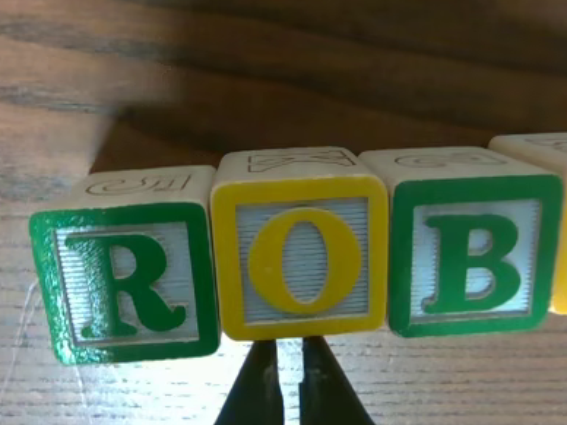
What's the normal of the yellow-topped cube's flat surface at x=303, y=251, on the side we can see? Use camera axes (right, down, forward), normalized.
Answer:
[0.02, 0.29, -0.96]
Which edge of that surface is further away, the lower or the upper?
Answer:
lower
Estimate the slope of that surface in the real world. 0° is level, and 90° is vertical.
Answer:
2 deg
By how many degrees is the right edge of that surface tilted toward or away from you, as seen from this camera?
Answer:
4 deg away
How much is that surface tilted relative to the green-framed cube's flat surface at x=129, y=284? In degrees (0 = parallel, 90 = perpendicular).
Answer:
2 deg
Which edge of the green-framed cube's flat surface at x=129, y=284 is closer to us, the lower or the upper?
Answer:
upper
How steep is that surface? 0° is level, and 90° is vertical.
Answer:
2 deg
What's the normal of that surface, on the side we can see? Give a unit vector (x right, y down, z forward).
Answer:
[0.03, 0.31, -0.95]
